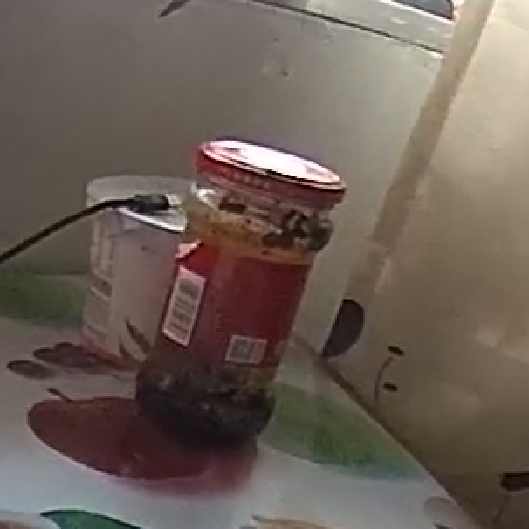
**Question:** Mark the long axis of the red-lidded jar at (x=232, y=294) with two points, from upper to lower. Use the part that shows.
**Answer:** (x=272, y=148) and (x=195, y=443)

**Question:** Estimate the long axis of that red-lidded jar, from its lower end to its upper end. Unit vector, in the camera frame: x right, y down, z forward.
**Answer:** [0.24, -0.94, -0.26]

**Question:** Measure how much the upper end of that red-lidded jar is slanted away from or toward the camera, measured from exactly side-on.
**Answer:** toward by 17 deg

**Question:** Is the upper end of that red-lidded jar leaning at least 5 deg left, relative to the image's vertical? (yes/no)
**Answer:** no

